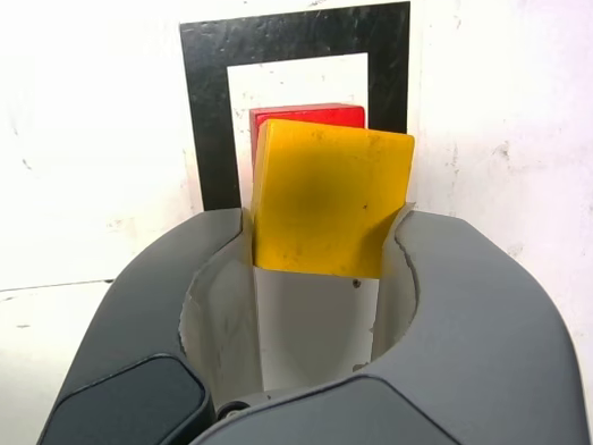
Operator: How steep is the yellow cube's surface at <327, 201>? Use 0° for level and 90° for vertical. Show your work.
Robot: Normal (right, down, forward): x=0.00, y=0.12, z=-0.99
Up: x=0.15, y=0.29, z=-0.95
Result: 13°
